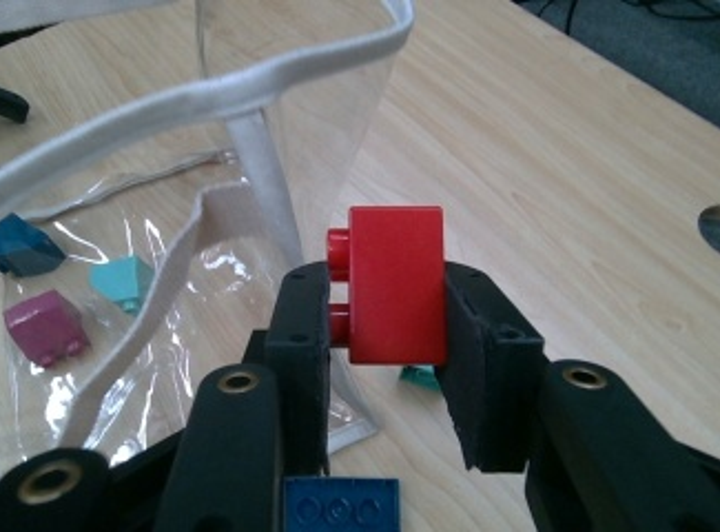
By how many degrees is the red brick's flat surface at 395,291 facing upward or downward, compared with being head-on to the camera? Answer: 5° upward
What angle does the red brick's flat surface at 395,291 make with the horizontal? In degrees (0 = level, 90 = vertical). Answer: 21°
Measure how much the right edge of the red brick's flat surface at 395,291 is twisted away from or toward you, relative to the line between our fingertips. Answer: 2° toward me
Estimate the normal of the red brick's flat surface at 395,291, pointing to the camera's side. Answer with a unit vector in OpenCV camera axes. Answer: x=0.01, y=-0.14, z=-0.99
